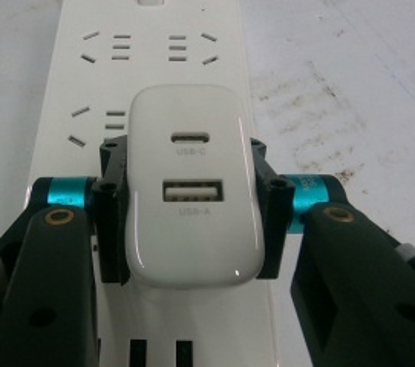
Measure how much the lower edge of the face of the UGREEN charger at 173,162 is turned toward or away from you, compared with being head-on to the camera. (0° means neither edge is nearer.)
toward by 28 degrees
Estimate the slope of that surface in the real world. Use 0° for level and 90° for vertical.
2 degrees
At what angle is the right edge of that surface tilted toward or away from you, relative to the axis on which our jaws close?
toward by 3 degrees
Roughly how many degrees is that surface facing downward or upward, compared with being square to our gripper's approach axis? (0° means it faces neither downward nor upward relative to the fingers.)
up by 42 degrees
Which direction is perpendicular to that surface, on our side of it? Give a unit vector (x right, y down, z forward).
(0.11, -0.41, -0.90)
